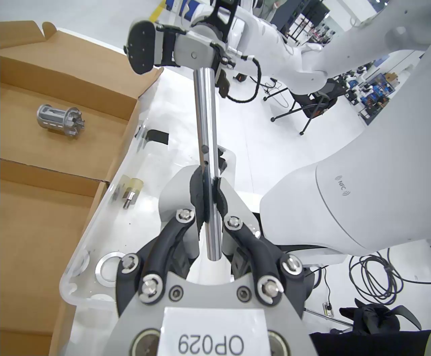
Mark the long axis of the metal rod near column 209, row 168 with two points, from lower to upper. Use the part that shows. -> column 214, row 260 and column 203, row 67
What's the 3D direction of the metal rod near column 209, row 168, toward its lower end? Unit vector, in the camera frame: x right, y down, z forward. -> (0.05, 0.98, 0.19)
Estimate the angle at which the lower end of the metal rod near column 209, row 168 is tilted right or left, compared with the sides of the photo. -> 3 degrees right.
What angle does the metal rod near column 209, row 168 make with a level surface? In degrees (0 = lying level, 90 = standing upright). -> 36 degrees.
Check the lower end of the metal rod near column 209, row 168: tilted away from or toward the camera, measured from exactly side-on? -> Away from the camera.
